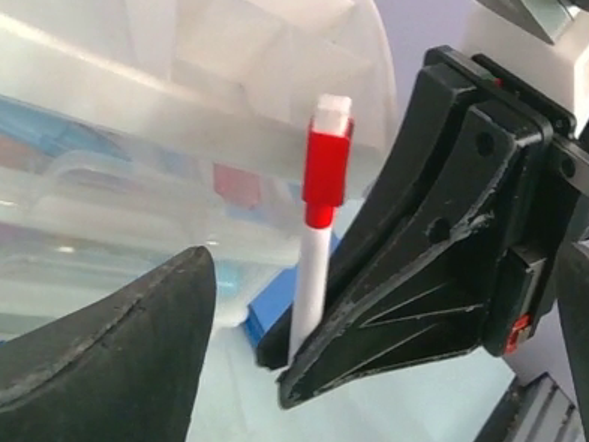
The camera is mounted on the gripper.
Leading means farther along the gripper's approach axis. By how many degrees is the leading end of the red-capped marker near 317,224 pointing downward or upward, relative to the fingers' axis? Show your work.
Ends: upper 332,95; lower 302,358
Axis, lower to upper (right, down, forward): x=0.06, y=-0.77, z=-0.63
Fingers: x=0.09, y=-0.81, z=0.58
Result: Up by 75 degrees.

